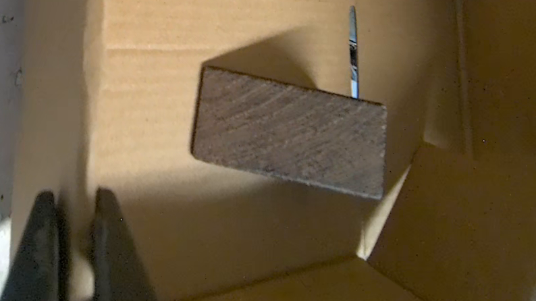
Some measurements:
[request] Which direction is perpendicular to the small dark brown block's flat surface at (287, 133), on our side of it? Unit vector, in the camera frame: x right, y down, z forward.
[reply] [0.46, 0.25, -0.85]
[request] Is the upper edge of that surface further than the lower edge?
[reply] no
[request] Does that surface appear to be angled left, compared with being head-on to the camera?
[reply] no
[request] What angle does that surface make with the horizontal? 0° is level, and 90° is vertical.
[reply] 33 degrees
